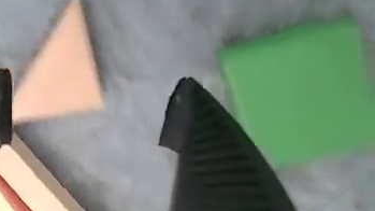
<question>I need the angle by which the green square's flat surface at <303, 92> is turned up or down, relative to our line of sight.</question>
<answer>23 degrees down.</answer>
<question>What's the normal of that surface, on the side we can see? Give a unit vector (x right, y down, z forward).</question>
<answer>x=0.06, y=0.41, z=-0.91</answer>
